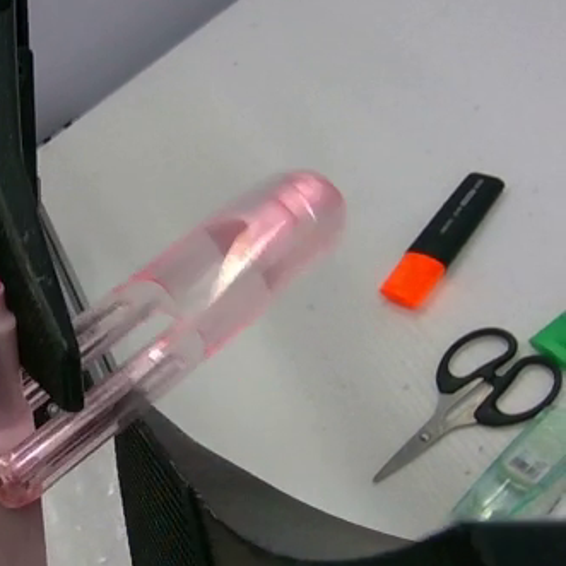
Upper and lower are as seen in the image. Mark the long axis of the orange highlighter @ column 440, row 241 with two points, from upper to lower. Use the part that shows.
column 490, row 175 and column 394, row 303
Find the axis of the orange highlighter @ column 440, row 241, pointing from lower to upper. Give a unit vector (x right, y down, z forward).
x=0.56, y=-0.77, z=0.32
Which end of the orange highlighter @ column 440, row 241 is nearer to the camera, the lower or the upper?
Lower
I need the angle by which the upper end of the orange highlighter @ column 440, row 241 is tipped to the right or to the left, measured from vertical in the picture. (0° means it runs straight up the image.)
37° right
